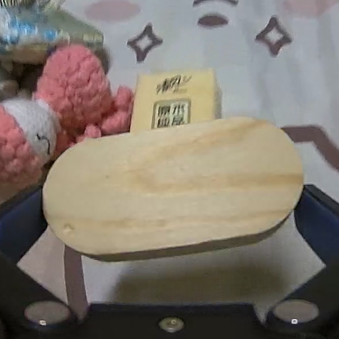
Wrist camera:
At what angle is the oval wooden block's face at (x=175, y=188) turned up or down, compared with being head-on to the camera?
26° up
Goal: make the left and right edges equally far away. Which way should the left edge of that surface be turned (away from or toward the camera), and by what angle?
Turn it 5° toward the camera
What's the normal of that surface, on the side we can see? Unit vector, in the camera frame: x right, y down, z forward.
[-0.09, -0.48, -0.87]
